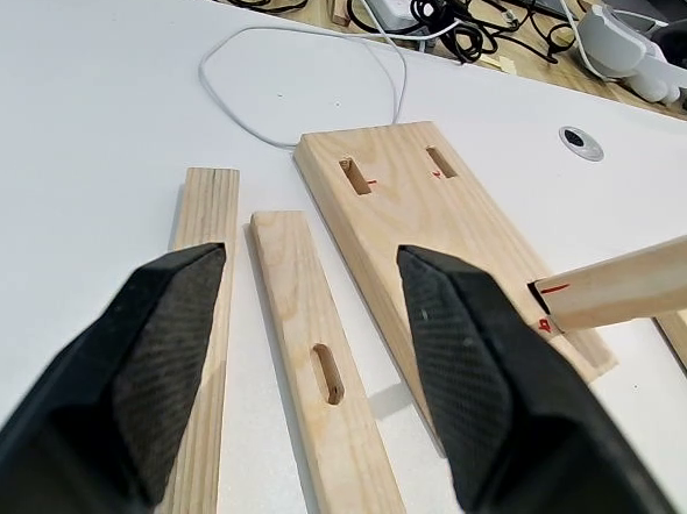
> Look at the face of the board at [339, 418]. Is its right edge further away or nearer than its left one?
further away
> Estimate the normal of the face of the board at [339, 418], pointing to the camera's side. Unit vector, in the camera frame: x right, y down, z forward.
(0.34, -0.44, -0.83)
